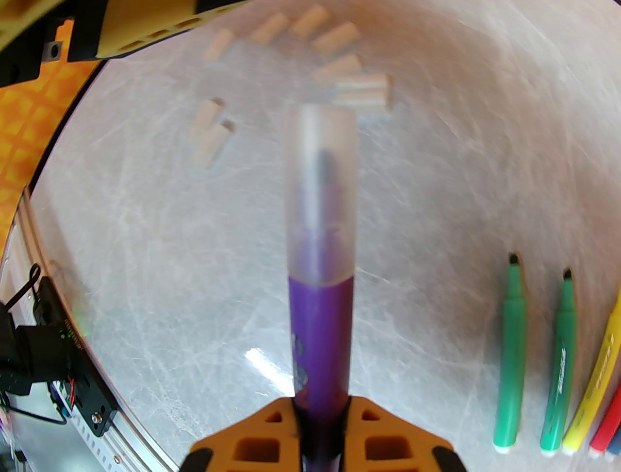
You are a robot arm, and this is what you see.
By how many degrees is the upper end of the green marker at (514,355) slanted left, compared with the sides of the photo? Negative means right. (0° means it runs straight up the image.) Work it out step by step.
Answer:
Ends: upper (512,253); lower (501,453)
Result: -3
